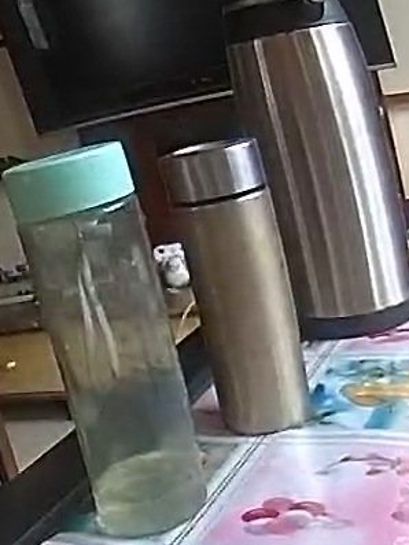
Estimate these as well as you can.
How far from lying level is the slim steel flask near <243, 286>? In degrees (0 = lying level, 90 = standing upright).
89 deg
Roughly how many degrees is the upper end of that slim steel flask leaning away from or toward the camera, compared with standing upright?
0 deg
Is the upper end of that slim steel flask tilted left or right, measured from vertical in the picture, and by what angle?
left by 11 deg
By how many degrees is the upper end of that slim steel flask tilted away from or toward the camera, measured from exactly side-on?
toward by 14 deg
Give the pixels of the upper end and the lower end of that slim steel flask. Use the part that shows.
<212, 141> and <268, 434>
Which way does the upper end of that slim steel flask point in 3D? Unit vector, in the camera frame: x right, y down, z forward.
[-0.19, -0.96, -0.21]
